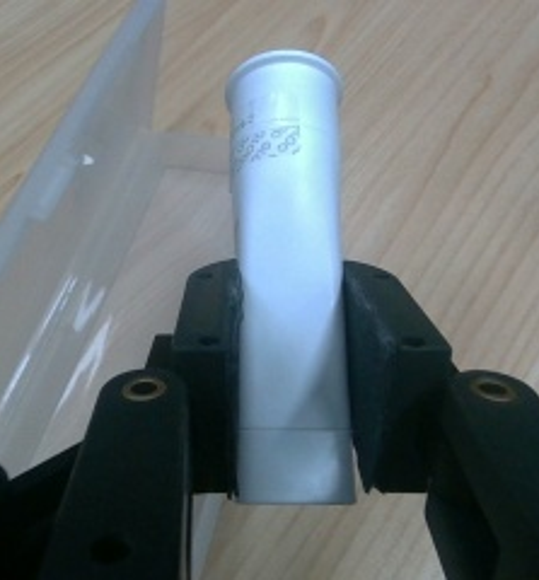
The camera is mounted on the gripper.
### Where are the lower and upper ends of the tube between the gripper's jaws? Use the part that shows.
(x=302, y=504) and (x=276, y=51)

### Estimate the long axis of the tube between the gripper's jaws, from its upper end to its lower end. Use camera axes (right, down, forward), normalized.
(0.04, 0.97, -0.25)

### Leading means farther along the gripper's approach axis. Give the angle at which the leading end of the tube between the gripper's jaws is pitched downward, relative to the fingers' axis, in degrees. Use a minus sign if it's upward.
-58

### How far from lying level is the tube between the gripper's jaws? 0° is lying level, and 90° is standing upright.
16 degrees

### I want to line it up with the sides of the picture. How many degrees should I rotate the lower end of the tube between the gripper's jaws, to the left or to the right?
Turn it left by 3 degrees

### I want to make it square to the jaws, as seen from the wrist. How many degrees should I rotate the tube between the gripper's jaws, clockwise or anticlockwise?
Turn it clockwise by 2 degrees

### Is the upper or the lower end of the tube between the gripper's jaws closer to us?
Lower

